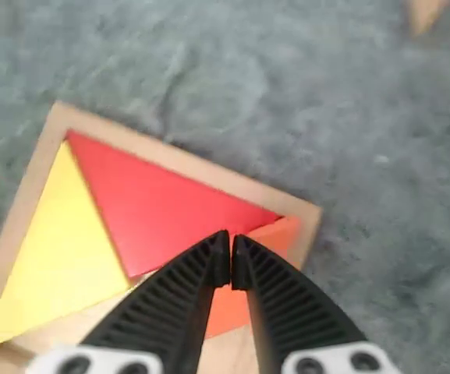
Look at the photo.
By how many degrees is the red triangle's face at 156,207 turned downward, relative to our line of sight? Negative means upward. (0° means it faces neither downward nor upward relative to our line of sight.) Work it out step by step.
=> Normal (right, down, forward): (-0.08, -0.01, -1.00)
Result: 3
